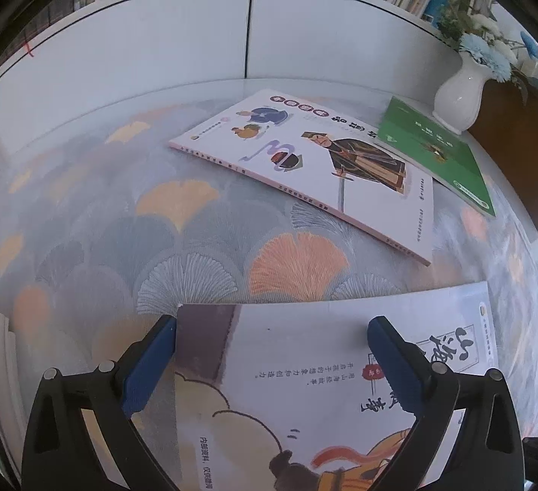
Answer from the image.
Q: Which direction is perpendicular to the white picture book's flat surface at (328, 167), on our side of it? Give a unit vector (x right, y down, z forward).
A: x=0.07, y=-0.54, z=-0.84
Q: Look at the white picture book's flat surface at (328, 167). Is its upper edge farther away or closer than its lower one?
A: Farther away
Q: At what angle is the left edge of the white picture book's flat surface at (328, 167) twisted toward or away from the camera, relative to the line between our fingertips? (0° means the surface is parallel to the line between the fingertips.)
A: Toward the camera by 4 degrees
